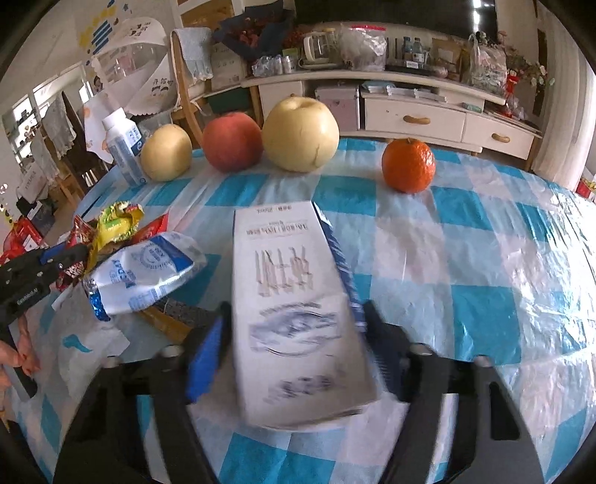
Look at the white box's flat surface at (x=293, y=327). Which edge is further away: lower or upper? Upper.
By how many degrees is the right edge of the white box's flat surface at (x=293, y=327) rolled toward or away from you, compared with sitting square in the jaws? 0 degrees.
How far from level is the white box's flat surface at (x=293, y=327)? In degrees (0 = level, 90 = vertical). 9 degrees.
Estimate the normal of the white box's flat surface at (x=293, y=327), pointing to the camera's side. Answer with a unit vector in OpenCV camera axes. x=0.00, y=-0.70, z=-0.71
